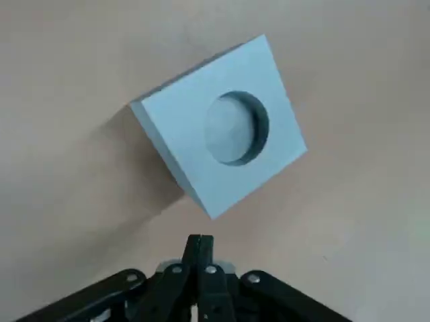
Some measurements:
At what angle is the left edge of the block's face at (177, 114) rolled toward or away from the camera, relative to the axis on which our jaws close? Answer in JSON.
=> {"direction": "toward", "degrees": 23}
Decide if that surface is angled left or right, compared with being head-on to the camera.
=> right
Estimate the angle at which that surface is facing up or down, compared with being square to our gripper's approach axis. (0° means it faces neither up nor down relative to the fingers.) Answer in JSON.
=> {"direction": "down", "degrees": 4}
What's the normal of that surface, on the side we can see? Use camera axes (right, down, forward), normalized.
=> (0.37, 0.16, -0.91)
